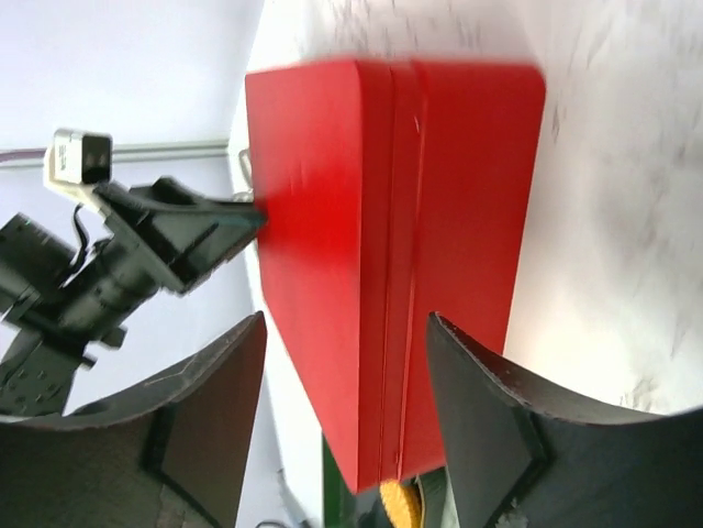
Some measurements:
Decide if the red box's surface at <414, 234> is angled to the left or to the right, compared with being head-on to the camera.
right

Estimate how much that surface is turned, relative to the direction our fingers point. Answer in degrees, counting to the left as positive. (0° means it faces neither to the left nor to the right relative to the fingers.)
-24

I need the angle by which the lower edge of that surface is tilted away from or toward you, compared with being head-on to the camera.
20° away

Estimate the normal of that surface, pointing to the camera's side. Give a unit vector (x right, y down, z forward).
x=0.37, y=0.35, z=-0.86

